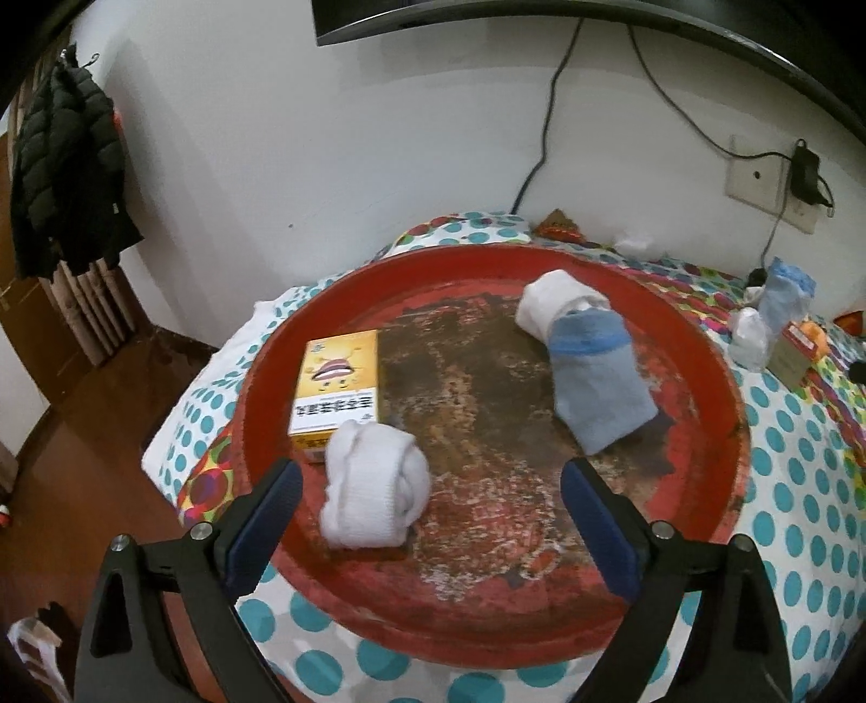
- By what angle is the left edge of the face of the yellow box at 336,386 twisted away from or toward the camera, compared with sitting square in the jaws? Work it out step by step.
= Normal (right, down, forward): x=-0.08, y=-0.76, z=-0.64
Line between the fingertips: x=1.00, y=0.01, z=0.02
Result: away from the camera by 6 degrees
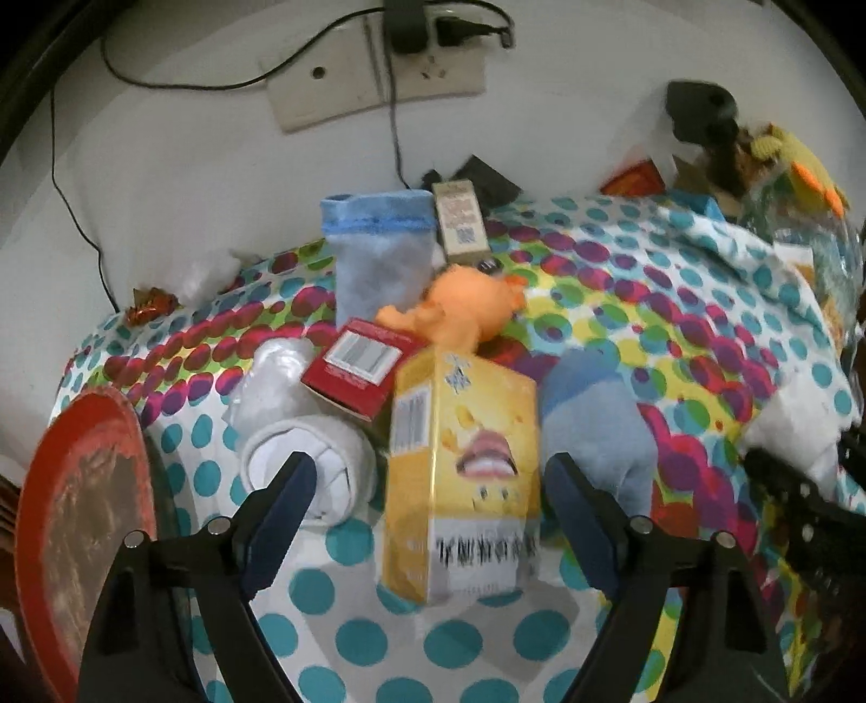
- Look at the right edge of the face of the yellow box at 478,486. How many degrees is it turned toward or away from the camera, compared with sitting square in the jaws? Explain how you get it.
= Normal (right, down, forward): x=0.49, y=-0.37, z=-0.79
Line between the fingertips: x=1.00, y=0.01, z=0.02
Result: away from the camera by 28 degrees
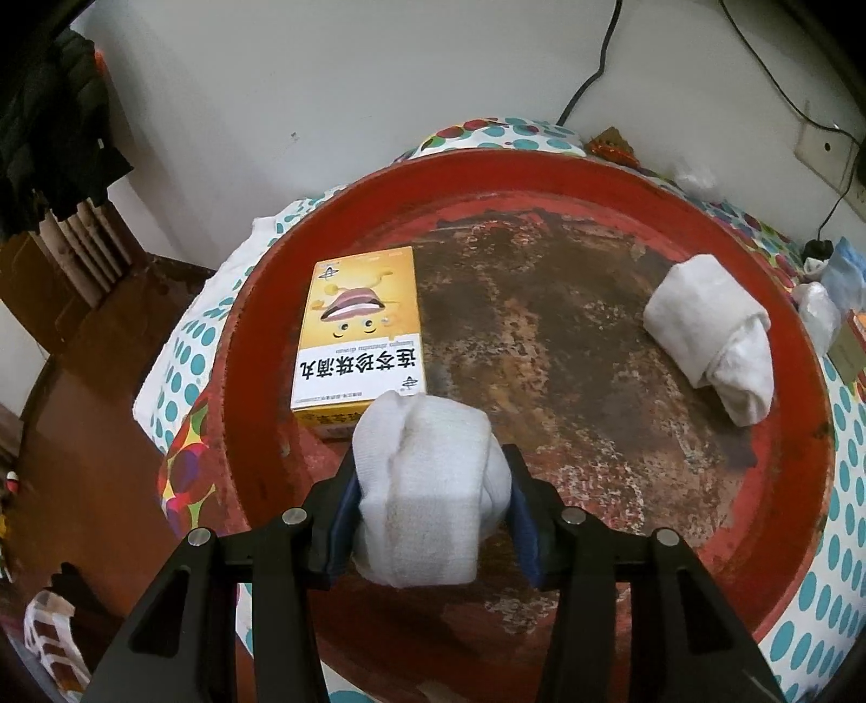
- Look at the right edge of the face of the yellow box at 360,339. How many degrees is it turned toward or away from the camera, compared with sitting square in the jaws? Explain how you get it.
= Normal (right, down, forward): x=-0.07, y=-0.58, z=-0.81
Line between the fingertips: x=1.00, y=0.01, z=0.02
Result: toward the camera by 5 degrees
